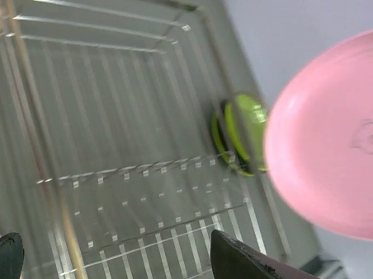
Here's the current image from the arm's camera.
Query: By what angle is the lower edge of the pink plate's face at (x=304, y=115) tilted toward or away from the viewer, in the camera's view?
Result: 4 deg away
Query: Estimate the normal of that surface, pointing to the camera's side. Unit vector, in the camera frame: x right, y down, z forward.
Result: x=-0.24, y=0.12, z=-0.96
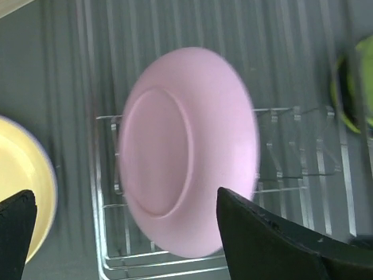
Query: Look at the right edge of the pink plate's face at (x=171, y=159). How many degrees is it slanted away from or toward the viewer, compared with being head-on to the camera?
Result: 52 deg toward
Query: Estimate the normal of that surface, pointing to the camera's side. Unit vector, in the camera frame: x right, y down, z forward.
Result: x=-0.76, y=-0.02, z=-0.65
